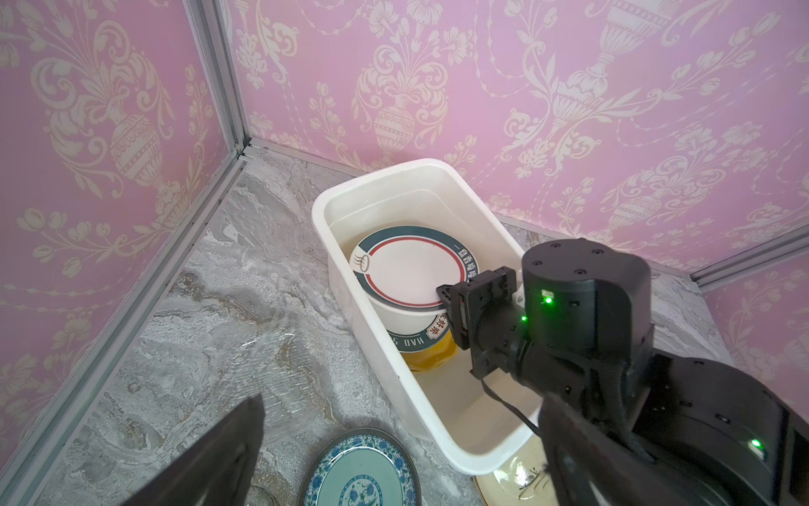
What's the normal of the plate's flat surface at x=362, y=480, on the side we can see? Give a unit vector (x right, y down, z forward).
(0.26, -0.48, -0.84)
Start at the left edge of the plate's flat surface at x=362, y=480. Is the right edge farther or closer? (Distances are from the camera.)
Farther
